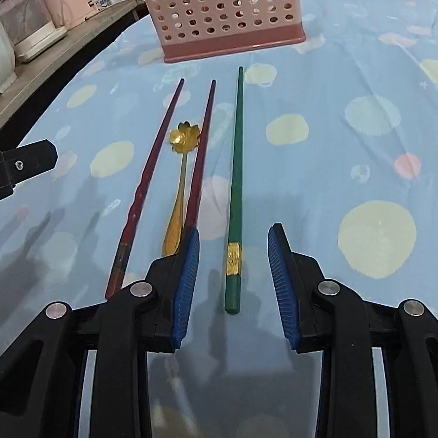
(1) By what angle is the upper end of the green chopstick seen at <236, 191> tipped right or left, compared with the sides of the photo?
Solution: Right by 2°.
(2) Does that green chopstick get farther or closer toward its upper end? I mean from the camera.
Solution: Farther.
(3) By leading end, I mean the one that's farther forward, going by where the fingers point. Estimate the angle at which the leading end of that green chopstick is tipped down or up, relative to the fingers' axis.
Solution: Up by 32°.
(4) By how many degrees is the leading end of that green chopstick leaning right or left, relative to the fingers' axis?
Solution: Right by 3°.
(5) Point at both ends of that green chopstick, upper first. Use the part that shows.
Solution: <240, 67> and <231, 314>
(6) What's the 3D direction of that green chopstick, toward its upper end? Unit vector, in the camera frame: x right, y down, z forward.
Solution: (0.07, -0.84, 0.53)
